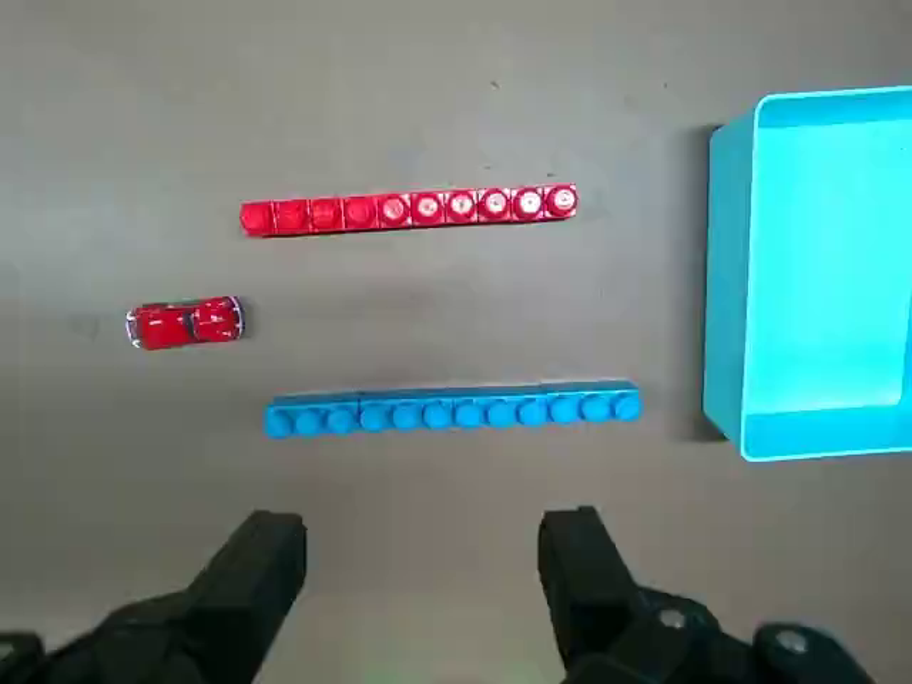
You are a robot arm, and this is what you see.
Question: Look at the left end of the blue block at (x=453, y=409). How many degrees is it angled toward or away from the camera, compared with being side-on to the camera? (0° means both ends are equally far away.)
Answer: 2° toward

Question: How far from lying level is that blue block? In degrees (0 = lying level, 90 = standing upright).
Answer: 2°

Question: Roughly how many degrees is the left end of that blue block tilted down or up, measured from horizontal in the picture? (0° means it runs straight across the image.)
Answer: 2° down

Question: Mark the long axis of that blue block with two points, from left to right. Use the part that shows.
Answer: (x=265, y=417) and (x=640, y=401)

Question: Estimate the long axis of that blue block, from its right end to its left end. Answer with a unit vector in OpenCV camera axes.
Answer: (-1.00, 0.04, -0.04)

